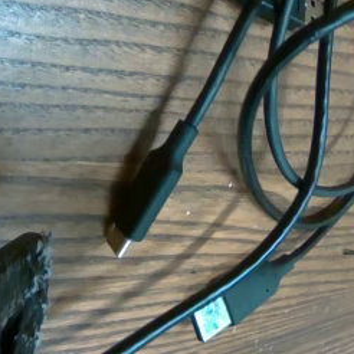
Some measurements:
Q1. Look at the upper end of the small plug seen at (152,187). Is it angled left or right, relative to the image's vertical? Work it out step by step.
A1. Ends: upper (189,124); lower (113,254)
Result: Right.

